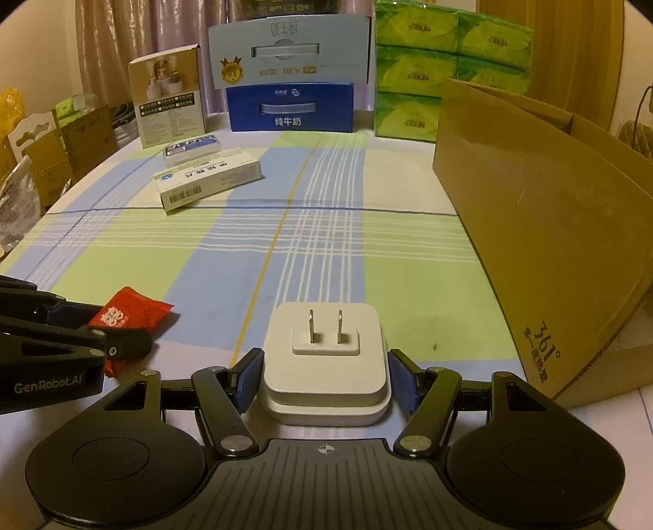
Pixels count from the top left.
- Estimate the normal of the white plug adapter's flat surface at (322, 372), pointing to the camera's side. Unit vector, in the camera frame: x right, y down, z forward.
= (-0.01, -0.75, -0.66)
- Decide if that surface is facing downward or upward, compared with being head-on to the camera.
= Upward.
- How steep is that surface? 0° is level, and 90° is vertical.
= 1°.
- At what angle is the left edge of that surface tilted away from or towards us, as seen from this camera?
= Away from us by 2°.
